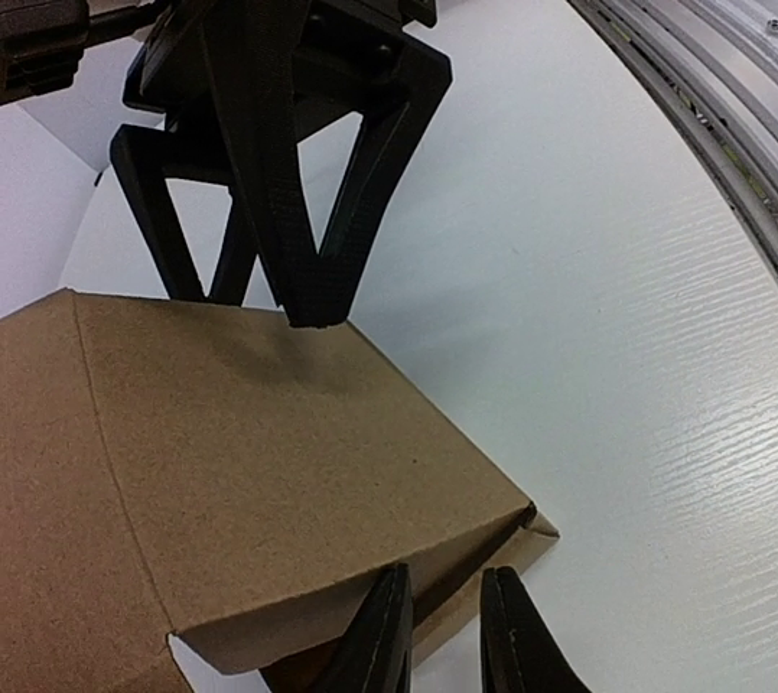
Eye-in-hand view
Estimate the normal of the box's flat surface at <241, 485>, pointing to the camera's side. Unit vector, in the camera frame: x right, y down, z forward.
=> [0.38, -0.82, -0.43]
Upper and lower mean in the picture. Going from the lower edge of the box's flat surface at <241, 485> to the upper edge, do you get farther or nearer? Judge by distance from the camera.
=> Farther
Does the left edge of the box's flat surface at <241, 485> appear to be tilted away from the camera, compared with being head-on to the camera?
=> No
